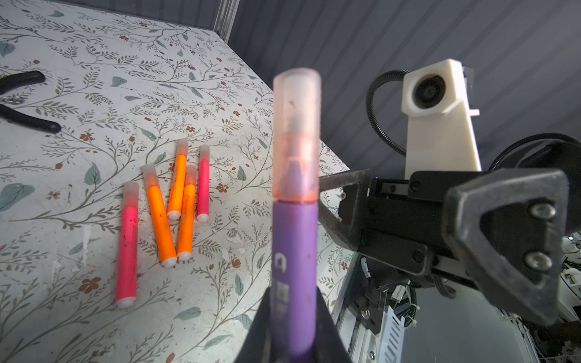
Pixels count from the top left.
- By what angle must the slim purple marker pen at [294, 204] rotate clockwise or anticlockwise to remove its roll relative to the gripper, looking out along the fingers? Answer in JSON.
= {"turn": "anticlockwise", "degrees": 1}
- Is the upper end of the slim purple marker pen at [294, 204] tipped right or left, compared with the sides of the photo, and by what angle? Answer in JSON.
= {"direction": "right", "degrees": 1}
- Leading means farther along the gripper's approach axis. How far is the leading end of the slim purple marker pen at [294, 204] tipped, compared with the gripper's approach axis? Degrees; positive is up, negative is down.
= 67
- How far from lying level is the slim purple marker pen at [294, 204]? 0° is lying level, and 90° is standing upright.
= 40 degrees
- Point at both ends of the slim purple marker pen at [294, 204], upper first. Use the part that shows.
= [297, 68] and [291, 361]
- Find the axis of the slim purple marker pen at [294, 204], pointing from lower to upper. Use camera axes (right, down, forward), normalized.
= (0.02, -1.00, -0.06)
